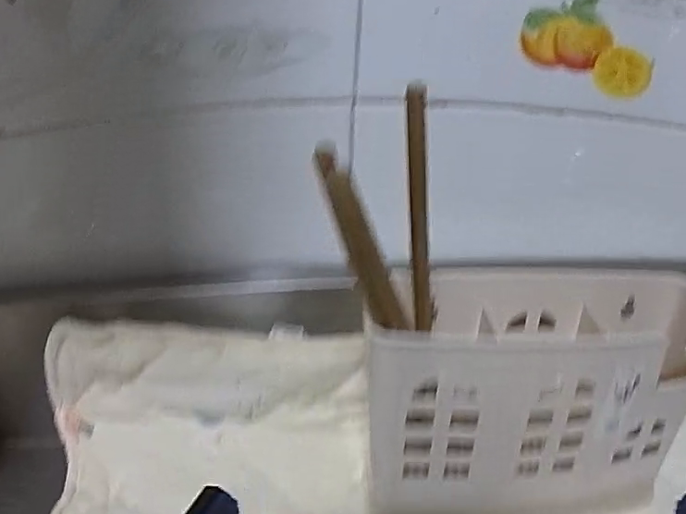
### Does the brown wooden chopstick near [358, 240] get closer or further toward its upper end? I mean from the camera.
closer

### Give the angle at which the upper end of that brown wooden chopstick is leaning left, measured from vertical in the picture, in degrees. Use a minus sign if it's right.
21

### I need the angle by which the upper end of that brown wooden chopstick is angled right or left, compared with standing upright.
left by 17°

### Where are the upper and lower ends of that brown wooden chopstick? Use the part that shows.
[323, 146] and [395, 334]

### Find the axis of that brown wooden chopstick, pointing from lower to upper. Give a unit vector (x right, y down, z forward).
x=-0.29, y=-0.68, z=-0.68

